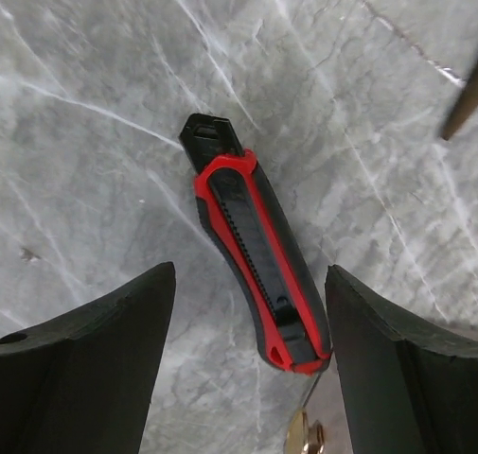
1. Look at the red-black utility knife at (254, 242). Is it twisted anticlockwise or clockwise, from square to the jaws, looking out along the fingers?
Anticlockwise.
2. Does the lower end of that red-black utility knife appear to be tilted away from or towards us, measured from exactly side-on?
Away.
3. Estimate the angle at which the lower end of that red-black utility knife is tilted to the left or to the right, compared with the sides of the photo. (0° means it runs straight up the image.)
25 degrees right.
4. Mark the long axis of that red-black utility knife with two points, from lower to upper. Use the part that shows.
(315, 375) and (195, 113)
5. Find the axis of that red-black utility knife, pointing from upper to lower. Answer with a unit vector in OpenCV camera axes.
x=0.37, y=0.79, z=0.49
